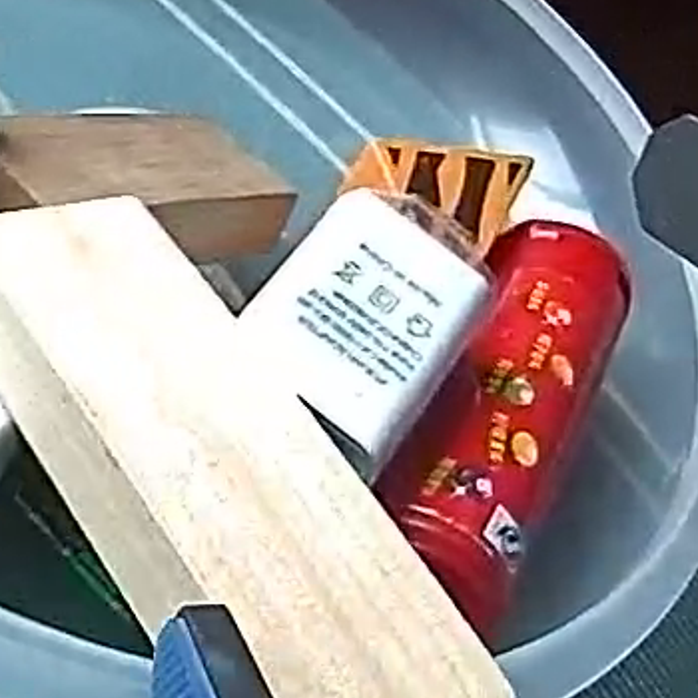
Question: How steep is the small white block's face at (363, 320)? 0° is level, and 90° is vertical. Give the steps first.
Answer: Normal (right, down, forward): (0.40, -0.57, -0.72)
Up: (0.43, -0.59, -0.68)
Result: 3 deg

